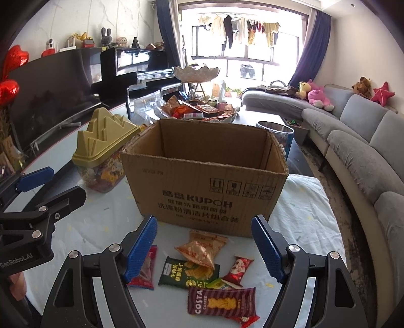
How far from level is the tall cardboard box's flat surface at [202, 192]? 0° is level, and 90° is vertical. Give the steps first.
Normal (right, down, forward): (-0.23, 0.56, -0.80)
Up: (0.00, -0.83, -0.56)
Result: 89 degrees
